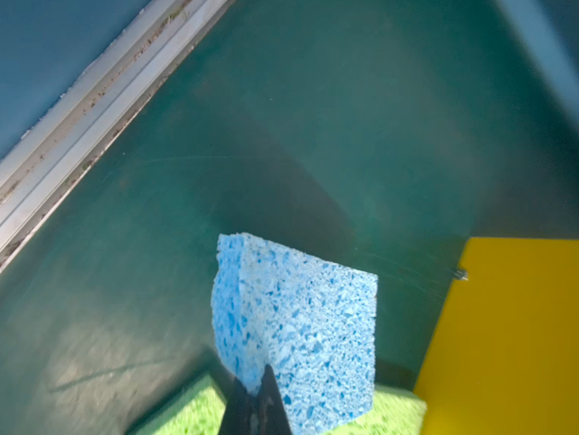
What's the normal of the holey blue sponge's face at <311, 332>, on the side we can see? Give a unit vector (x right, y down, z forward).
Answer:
x=0.68, y=-0.19, z=-0.70
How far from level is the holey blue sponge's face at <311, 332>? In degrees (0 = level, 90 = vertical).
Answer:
23 degrees
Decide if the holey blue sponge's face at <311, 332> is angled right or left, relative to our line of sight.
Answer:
Right
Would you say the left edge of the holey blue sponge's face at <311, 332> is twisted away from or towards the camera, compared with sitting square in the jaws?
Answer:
Towards the camera
